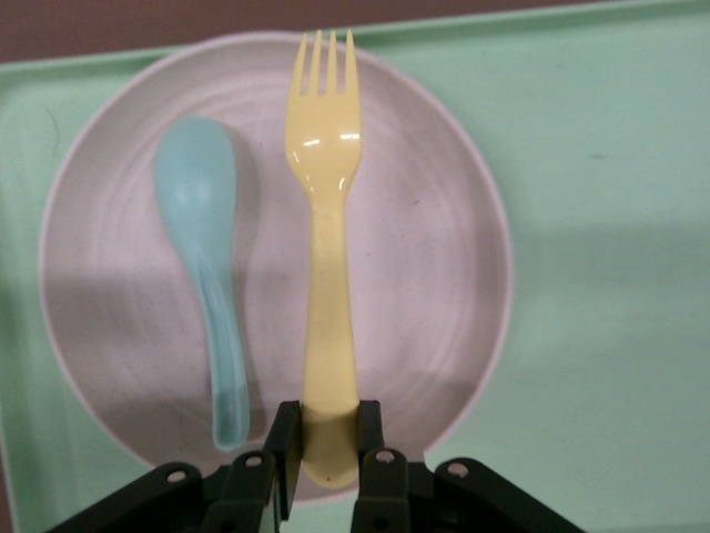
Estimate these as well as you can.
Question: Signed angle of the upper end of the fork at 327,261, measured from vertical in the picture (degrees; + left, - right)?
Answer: 1

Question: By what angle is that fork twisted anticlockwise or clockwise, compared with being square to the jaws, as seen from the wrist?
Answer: 1 degree anticlockwise

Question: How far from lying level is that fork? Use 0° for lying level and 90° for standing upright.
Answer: 9 degrees

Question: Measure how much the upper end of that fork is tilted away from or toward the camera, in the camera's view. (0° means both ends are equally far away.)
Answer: 5 degrees away

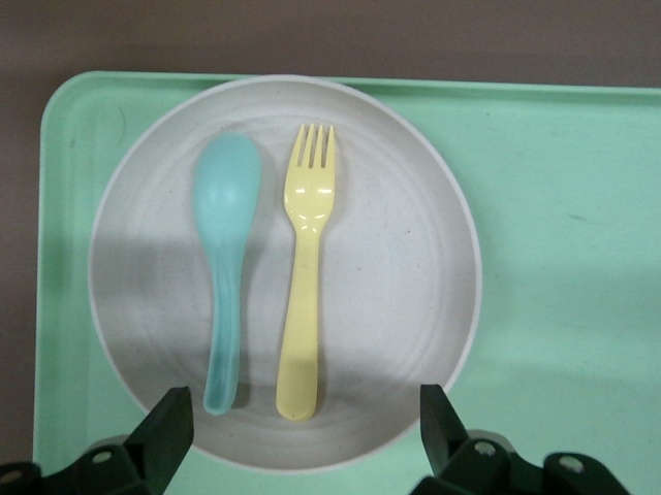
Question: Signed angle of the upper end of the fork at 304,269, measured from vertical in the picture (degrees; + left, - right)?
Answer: -3

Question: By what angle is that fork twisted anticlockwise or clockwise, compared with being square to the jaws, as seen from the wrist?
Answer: 4 degrees clockwise

